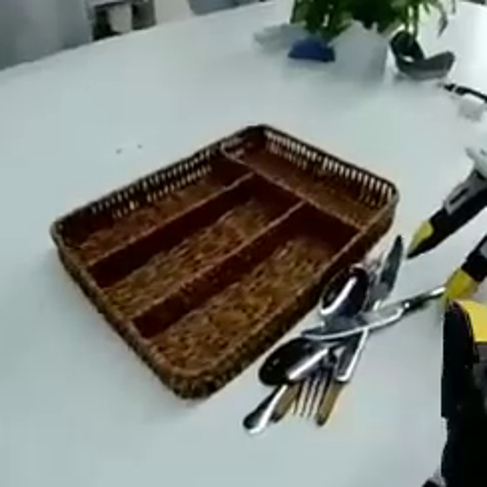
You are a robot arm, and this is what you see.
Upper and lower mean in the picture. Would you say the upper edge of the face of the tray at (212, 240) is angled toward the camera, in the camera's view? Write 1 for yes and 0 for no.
0

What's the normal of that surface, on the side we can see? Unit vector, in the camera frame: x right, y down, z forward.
x=0.02, y=-0.70, z=-0.72

